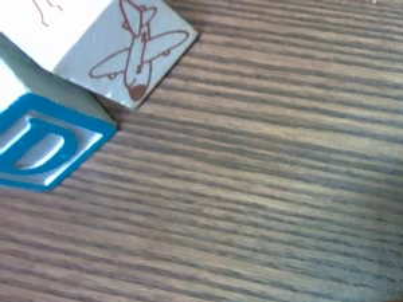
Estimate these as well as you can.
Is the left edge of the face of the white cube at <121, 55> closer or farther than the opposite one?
Closer.
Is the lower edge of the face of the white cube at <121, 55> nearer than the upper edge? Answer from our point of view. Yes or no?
No.
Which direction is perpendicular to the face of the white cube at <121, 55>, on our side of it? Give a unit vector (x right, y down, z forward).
(0.62, 0.60, -0.51)
